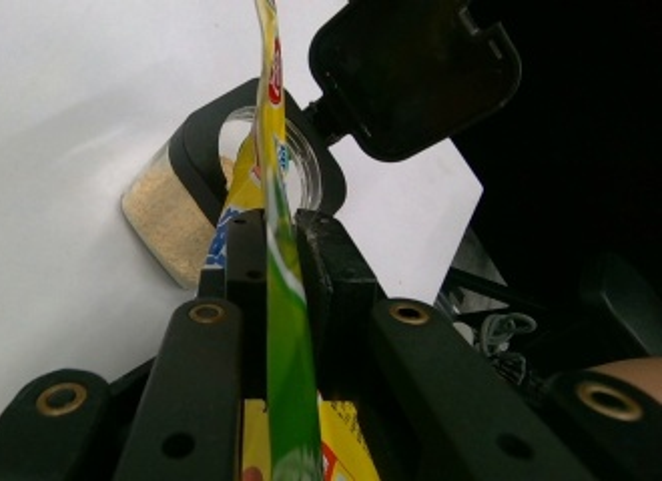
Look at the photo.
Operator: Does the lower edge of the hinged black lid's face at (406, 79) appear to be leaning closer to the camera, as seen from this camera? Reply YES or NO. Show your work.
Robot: Normal (right, down, forward): (-0.36, 0.46, -0.81)
Result: NO
